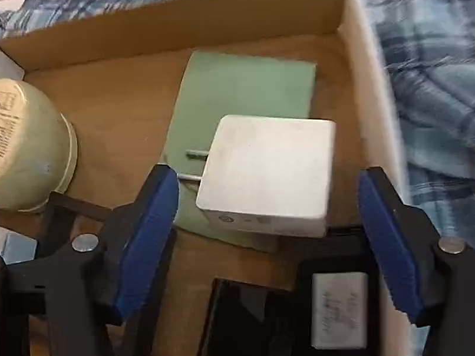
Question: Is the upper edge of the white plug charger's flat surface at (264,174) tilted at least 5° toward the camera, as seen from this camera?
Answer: No.

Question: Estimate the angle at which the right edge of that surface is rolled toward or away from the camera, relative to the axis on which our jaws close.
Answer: 8° toward.

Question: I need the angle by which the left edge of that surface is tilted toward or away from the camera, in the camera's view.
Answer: 8° away.

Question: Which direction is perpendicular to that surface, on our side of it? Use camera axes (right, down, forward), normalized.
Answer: (-0.19, -0.41, -0.89)

